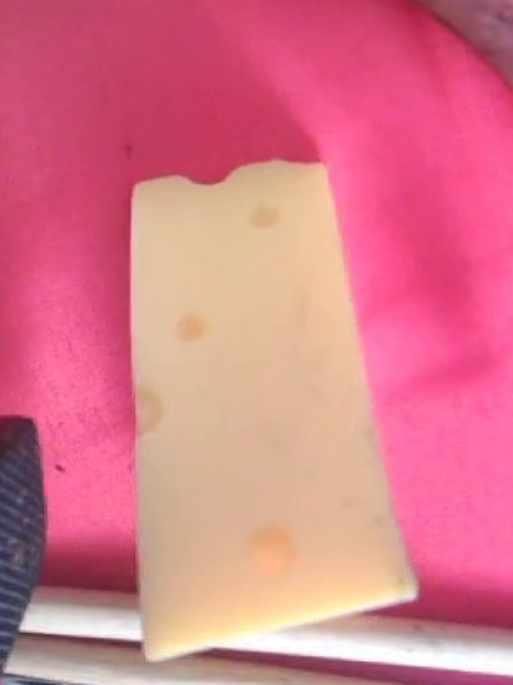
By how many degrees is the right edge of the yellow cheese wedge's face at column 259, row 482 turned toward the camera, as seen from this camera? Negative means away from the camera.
10

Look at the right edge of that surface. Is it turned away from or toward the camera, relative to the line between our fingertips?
toward

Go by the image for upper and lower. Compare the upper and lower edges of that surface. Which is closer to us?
lower

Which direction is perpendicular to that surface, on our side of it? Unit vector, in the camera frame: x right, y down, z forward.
(-0.17, -0.37, -0.91)

